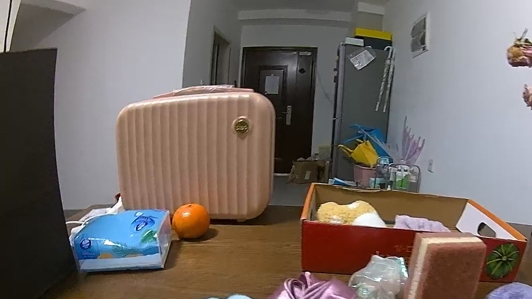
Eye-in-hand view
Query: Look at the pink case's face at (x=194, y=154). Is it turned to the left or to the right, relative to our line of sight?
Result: To the left
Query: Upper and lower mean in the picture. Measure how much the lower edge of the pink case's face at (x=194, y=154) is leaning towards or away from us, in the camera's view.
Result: Away from us by 7 deg
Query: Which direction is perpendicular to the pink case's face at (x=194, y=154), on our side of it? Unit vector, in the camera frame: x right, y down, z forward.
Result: (-0.09, 0.09, -0.99)
